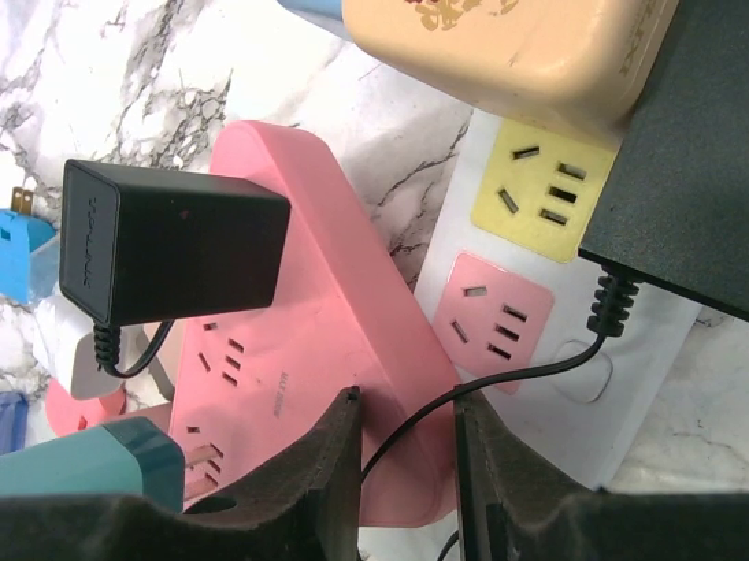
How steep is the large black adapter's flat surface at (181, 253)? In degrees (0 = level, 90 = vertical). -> 86 deg
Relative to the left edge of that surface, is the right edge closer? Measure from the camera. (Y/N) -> N
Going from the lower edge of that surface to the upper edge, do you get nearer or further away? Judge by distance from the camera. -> Nearer
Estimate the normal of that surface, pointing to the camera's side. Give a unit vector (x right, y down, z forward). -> x=0.73, y=0.32, z=-0.61
